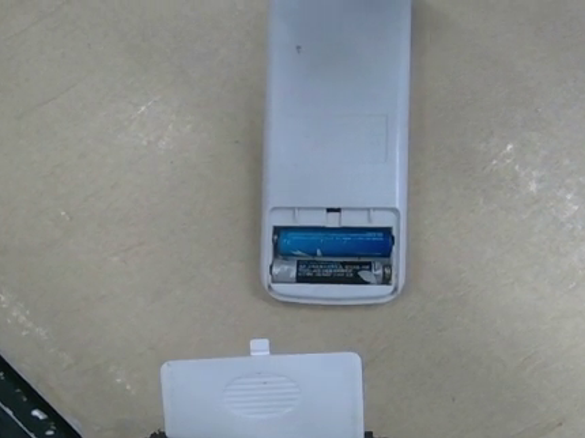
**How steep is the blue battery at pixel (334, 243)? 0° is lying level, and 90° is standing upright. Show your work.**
Ends: right (393, 245); left (275, 241)
Axis, left to right (right, down, forward): (1.00, 0.03, -0.09)
Up: (-0.07, -0.19, -0.98)
Result: 1 deg

